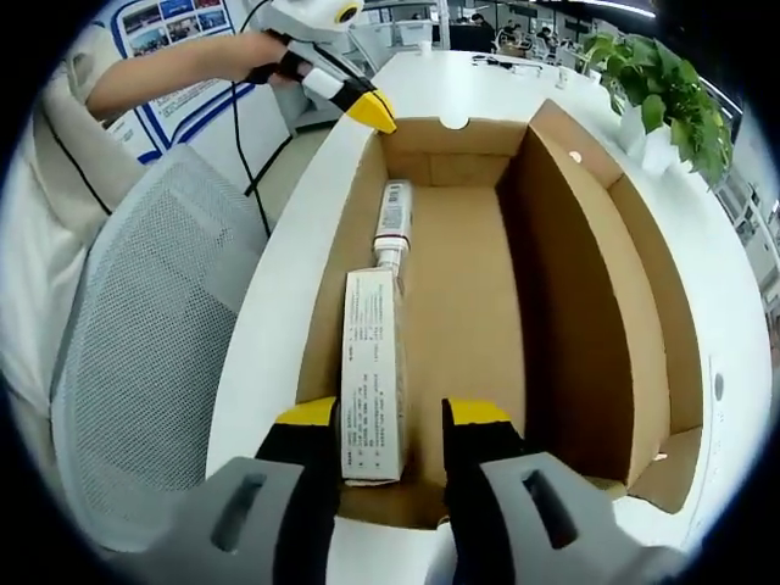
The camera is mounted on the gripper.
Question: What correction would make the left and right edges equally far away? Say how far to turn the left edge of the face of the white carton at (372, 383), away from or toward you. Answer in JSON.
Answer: {"turn": "toward", "degrees": 9}

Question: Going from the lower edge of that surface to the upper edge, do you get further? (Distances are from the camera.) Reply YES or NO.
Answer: YES

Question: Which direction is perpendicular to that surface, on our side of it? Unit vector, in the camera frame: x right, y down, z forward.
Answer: x=-0.10, y=-0.49, z=-0.87

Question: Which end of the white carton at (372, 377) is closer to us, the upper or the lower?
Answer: lower

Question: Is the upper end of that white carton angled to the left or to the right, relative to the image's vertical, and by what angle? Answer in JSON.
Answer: {"direction": "none", "degrees": 0}

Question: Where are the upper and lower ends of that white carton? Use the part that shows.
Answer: (374, 268) and (373, 484)

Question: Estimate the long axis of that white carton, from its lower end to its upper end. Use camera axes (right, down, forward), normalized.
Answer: x=-0.01, y=-0.87, z=0.49

